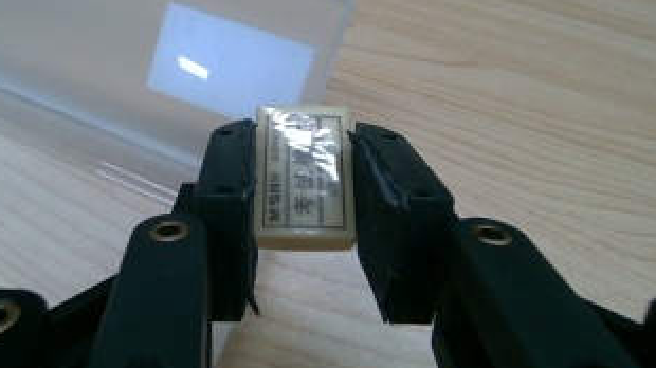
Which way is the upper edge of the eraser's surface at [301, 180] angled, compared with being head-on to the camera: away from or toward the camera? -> Away from the camera.
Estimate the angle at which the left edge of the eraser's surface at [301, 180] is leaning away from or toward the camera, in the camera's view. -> 7 degrees toward the camera.
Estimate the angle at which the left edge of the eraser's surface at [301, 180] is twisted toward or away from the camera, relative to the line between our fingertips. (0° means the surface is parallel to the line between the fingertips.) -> 2 degrees toward the camera.
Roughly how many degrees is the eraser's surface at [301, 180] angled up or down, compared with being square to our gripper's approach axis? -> 45 degrees up.
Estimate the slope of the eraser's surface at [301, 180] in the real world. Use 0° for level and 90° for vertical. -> 6 degrees.
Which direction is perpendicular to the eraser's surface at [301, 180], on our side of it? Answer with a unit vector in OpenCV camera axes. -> x=0.16, y=-0.37, z=-0.91
